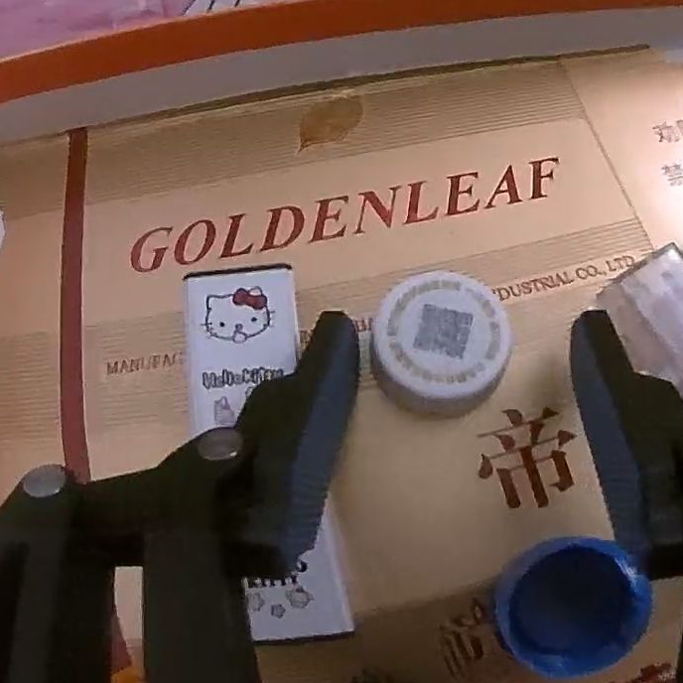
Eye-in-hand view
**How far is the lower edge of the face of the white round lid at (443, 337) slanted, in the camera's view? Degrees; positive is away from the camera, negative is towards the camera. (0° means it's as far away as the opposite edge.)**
-16

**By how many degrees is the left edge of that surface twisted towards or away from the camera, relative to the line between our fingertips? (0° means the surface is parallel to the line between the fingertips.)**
7 degrees towards the camera.

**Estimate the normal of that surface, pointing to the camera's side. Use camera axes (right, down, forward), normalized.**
[-0.04, -0.27, -0.96]

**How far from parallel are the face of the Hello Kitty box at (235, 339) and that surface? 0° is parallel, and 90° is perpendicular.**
4 degrees.

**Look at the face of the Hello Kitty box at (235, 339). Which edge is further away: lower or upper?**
The upper edge.

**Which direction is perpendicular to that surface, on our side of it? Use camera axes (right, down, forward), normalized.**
[0.01, -0.22, -0.98]

